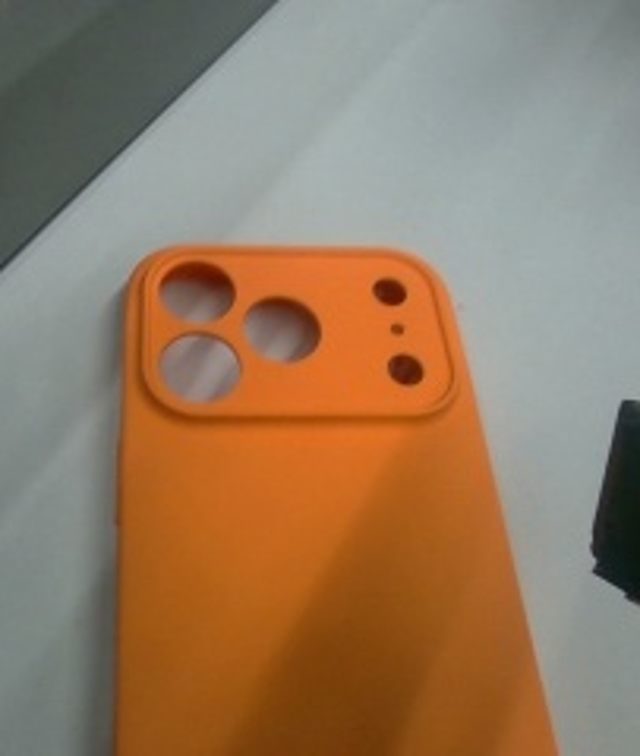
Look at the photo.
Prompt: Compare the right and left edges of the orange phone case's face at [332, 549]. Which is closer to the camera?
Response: left

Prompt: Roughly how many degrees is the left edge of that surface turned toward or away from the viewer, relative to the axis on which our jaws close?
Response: 3° toward

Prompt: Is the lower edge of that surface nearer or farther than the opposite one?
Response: nearer

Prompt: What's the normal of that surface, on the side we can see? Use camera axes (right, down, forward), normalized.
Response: [0.21, -0.44, -0.87]

